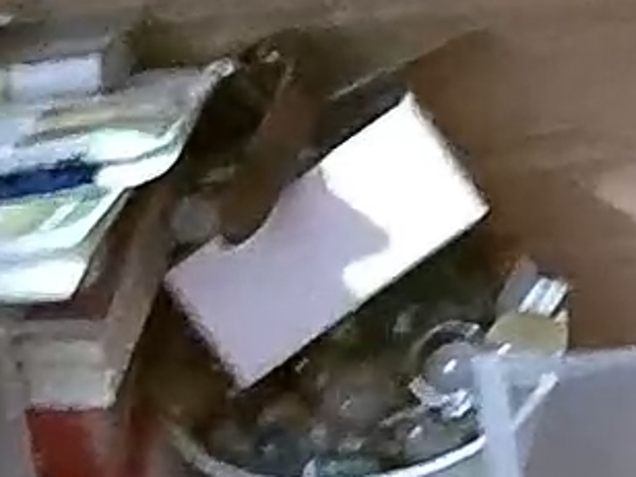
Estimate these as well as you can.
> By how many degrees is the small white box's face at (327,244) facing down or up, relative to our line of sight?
13° down
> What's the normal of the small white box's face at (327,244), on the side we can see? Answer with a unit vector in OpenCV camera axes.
[-0.04, 0.22, -0.97]
